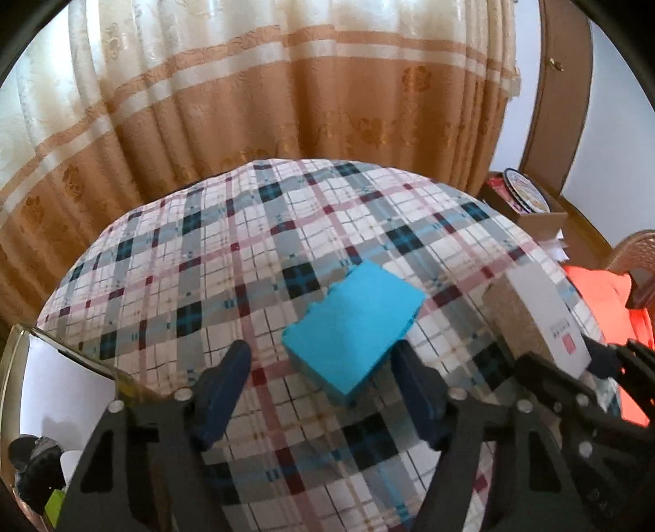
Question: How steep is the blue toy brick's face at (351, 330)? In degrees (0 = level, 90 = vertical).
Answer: 1 degree.

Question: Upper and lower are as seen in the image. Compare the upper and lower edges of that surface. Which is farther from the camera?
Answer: The upper edge.

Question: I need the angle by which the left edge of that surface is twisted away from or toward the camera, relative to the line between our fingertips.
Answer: 5 degrees away from the camera.

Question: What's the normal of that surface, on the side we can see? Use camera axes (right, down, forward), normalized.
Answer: x=-0.05, y=-0.64, z=-0.76

